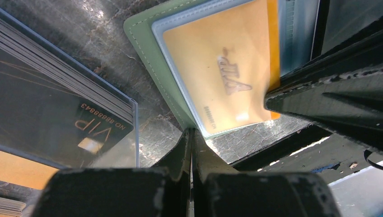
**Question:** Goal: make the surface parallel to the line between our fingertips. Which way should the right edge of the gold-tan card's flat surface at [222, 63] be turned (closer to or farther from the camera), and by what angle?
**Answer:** turn it closer to the camera by 3°

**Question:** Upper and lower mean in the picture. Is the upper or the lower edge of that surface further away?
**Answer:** the lower edge

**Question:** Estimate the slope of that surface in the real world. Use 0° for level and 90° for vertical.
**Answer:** 8°

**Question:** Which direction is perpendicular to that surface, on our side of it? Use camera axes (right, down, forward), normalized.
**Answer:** x=0.05, y=0.67, z=-0.74

